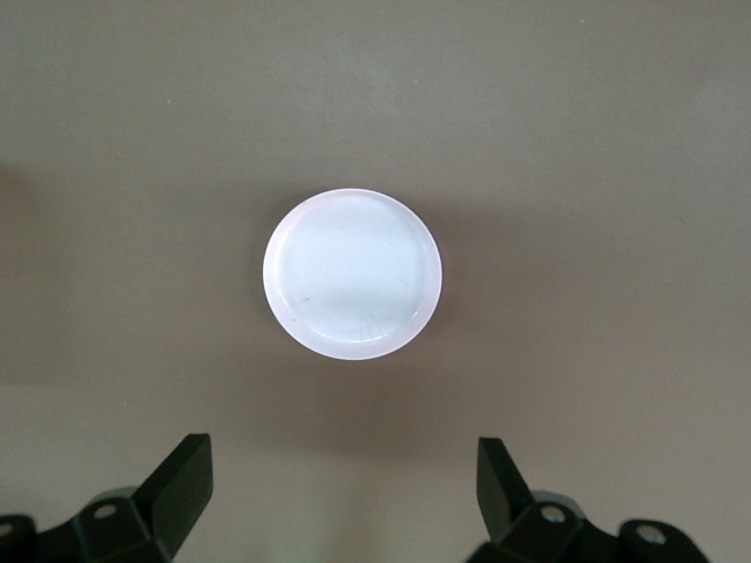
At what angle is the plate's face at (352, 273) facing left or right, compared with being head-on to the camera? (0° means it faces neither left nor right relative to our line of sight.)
Left by 3°.

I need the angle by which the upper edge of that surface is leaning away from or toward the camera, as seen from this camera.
Toward by 16°.

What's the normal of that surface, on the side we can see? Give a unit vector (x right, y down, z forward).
(-0.01, 0.28, -0.96)

